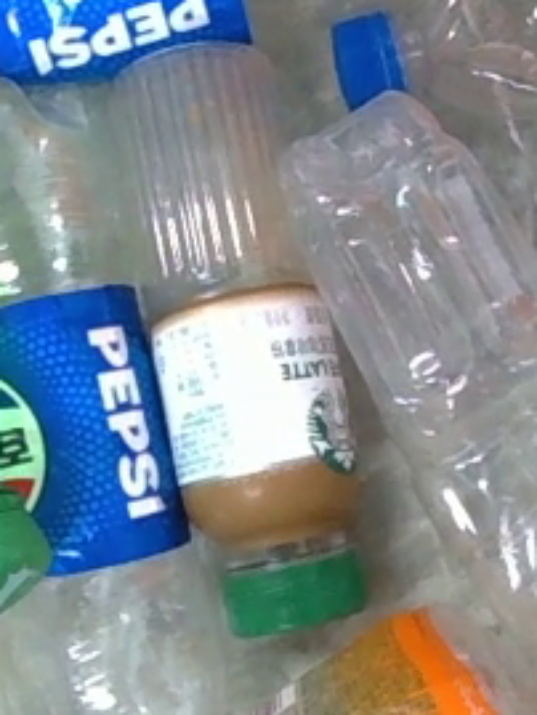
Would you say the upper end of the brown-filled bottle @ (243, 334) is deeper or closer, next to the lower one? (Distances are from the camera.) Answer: Deeper
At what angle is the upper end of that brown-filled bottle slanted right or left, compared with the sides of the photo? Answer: 11 degrees left
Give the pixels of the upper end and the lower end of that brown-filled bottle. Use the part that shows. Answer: (188, 47) and (300, 628)
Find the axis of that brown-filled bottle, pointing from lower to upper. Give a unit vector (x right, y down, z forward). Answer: [-0.19, -0.97, 0.13]
